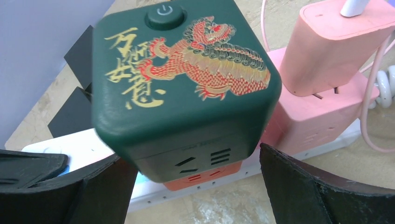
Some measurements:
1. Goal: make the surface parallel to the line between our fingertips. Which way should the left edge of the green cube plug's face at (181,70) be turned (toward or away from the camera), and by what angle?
Turn it toward the camera by 2°.
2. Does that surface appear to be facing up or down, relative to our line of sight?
Up.
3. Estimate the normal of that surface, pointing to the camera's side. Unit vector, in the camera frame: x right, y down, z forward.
[-0.05, -0.42, -0.91]
